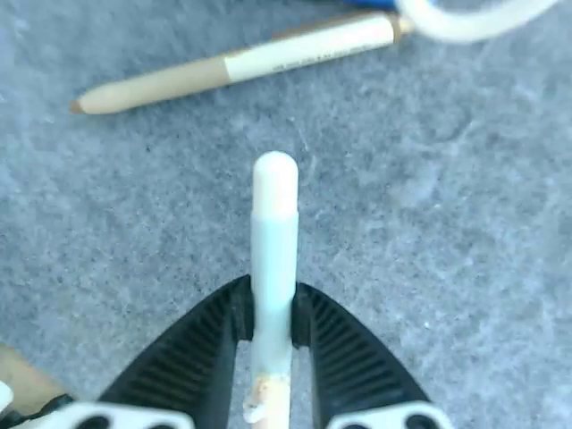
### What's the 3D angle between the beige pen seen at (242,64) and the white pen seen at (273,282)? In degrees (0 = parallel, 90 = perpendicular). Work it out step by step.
Ends: right (409,18); left (70,111)
Axis, left to right (right, down, forward): [0.96, -0.22, -0.14]
Other ends: upper (276,152); lower (270,428)
Other axis, lower to upper: [0.03, -0.96, -0.27]
Result: 74°

